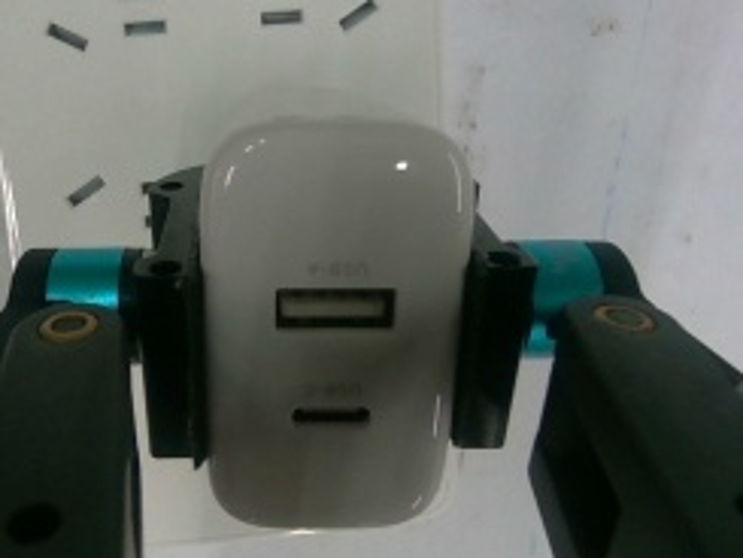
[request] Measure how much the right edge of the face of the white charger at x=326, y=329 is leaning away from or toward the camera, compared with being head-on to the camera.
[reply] 6° away from the camera
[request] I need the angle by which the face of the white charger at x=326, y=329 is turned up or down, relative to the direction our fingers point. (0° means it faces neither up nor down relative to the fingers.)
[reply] 3° up
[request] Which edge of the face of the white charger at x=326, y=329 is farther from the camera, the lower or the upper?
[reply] The lower edge
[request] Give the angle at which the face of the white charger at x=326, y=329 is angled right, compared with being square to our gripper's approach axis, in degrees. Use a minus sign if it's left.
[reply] -1
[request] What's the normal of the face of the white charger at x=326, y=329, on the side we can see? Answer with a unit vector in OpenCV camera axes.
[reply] x=0.16, y=0.29, z=-0.94
